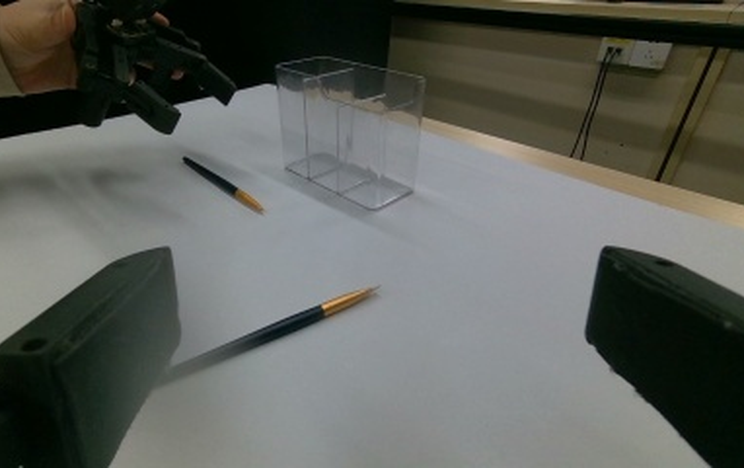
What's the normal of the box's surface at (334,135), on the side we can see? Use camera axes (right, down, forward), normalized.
(-0.69, 0.38, -0.62)
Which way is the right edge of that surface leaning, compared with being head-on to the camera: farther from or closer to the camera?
Closer to the camera.
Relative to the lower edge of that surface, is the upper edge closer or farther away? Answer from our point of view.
Closer.
